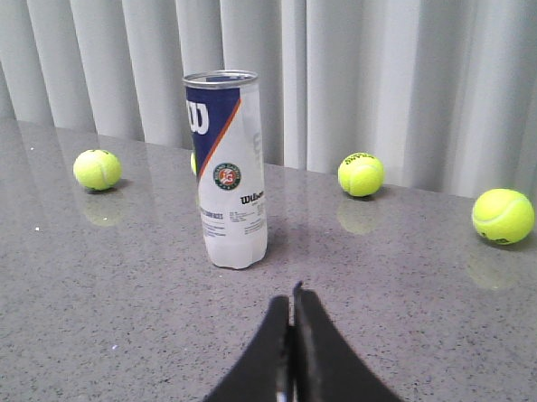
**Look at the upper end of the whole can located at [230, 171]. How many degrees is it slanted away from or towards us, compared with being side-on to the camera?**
24° towards.

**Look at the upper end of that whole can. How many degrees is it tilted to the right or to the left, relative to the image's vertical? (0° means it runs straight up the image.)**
4° left.

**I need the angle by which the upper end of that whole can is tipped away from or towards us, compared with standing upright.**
3° towards.

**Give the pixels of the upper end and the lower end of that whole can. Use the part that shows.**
[222, 70] and [237, 268]

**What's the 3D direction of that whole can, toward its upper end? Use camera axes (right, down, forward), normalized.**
(-0.03, -0.89, -0.45)

